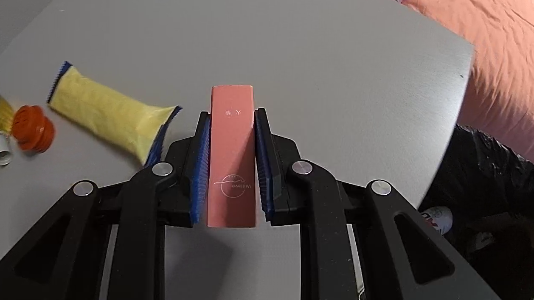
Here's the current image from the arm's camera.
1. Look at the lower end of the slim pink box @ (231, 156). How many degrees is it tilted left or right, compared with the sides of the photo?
0 degrees
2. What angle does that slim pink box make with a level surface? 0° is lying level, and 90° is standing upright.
2 degrees
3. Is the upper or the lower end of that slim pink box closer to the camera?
Lower
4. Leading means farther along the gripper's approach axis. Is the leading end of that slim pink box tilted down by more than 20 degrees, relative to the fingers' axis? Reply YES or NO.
NO
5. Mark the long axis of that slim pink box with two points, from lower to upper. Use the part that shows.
(230, 227) and (231, 84)
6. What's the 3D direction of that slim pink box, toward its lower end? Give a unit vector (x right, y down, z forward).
[0.05, 0.97, -0.23]
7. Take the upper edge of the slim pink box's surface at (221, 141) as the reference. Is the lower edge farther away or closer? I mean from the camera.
Closer
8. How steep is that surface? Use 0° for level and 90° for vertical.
10 degrees
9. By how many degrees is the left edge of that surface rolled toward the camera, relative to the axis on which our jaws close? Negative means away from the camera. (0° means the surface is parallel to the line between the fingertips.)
-3
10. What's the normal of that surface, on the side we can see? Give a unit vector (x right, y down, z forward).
[0.06, -0.21, -0.98]
